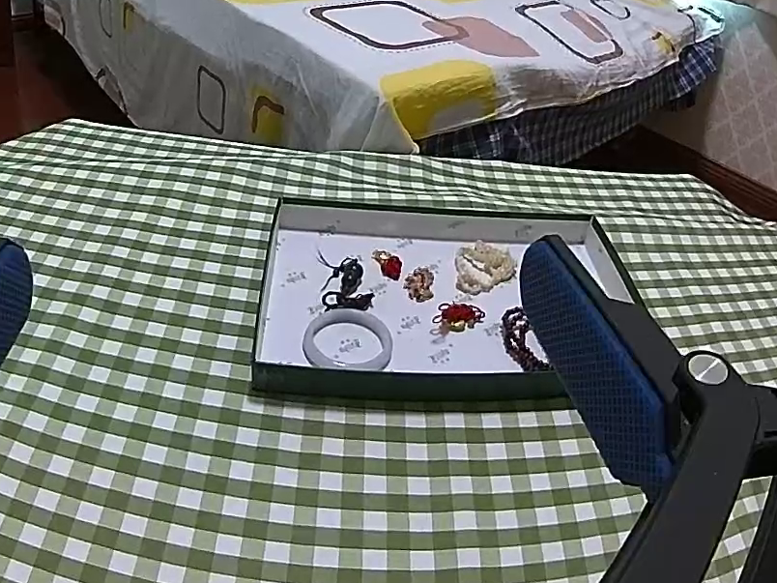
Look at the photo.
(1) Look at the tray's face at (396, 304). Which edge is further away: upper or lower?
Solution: the upper edge
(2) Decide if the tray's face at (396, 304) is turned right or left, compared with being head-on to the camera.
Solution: right
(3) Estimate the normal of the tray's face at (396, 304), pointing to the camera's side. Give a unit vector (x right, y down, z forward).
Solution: x=0.15, y=-0.72, z=-0.67
